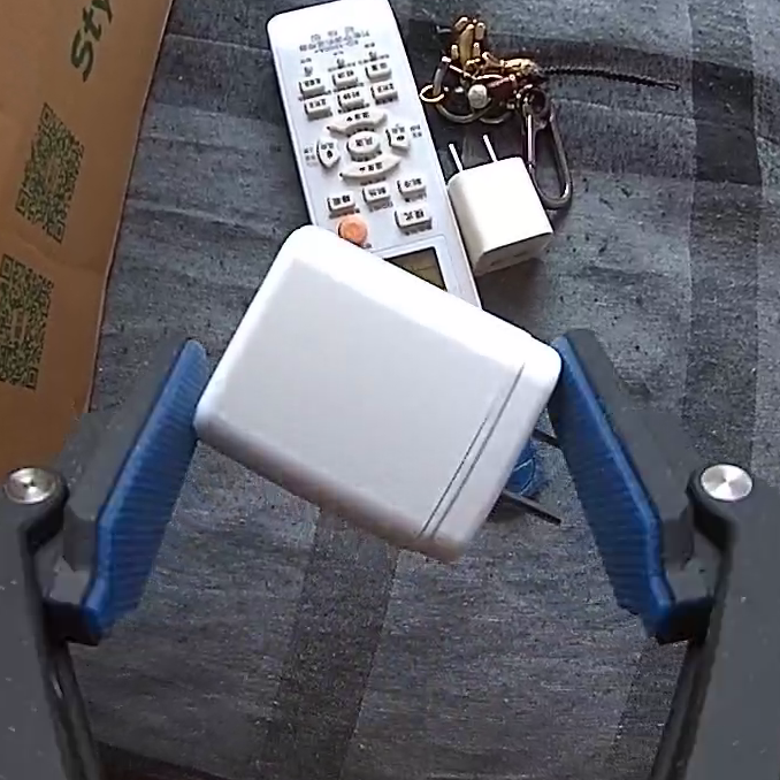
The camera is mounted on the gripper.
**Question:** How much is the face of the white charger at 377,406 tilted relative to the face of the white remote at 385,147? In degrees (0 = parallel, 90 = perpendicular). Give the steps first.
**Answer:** Normal (right, down, forward): (-0.04, 0.02, -1.00)
Other normal: (0.03, -0.01, -1.00)
Result: 4°

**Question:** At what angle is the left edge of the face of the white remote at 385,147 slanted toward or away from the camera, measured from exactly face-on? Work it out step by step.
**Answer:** Normal (right, down, forward): (0.03, -0.01, -1.00)
Result: Toward the camera by 2°

